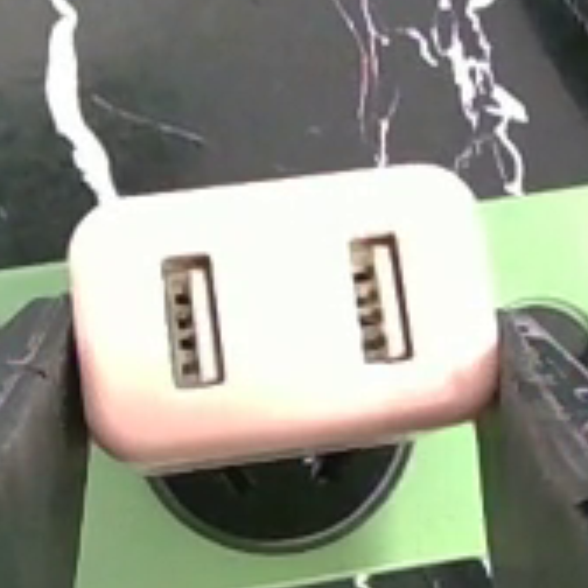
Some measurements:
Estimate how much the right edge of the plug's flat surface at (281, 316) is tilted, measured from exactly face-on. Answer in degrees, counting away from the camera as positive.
-4
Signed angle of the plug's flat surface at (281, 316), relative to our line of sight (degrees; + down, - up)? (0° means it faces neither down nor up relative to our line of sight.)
-2
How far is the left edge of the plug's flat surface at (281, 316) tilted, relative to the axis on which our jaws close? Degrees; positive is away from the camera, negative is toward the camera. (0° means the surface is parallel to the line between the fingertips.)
3
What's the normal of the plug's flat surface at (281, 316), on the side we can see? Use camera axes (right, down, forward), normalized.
(-0.05, -0.05, -1.00)
